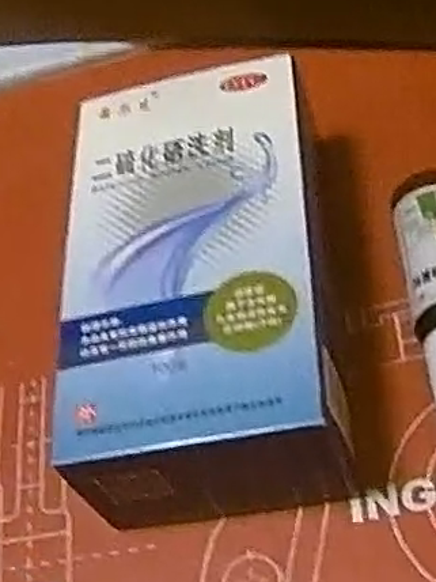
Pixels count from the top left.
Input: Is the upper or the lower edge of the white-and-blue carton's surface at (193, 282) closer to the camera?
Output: the lower edge
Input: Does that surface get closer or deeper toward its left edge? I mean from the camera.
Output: deeper
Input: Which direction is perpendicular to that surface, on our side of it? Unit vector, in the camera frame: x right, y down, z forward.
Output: (-0.28, -0.55, -0.78)
